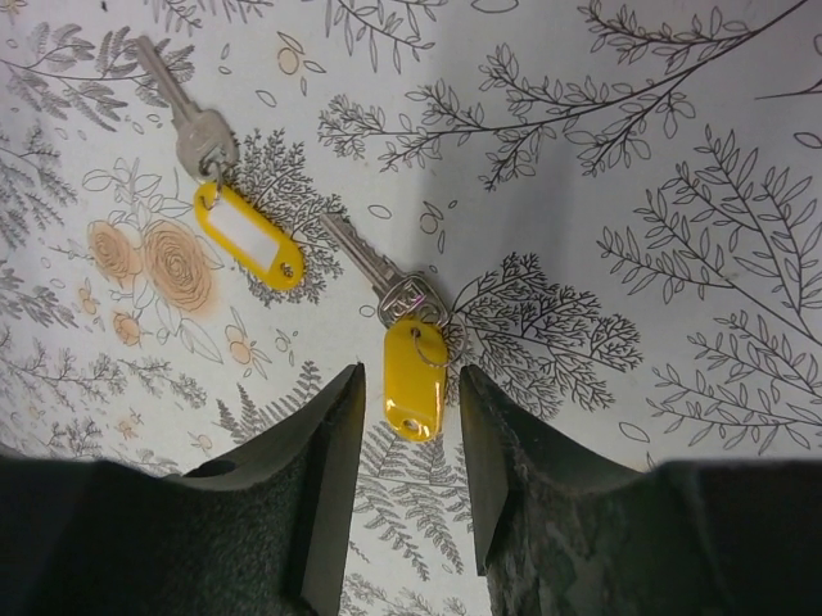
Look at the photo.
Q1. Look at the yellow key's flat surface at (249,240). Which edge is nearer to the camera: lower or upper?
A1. upper

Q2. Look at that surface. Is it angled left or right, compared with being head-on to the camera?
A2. left

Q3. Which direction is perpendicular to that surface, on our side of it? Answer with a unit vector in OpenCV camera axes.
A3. (-0.37, 0.39, -0.84)

